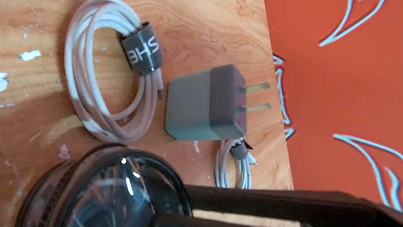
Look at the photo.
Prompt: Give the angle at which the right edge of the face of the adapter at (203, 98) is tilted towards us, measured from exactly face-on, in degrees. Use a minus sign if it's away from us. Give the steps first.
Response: Normal (right, down, forward): x=-0.37, y=-0.33, z=-0.87
Result: 23

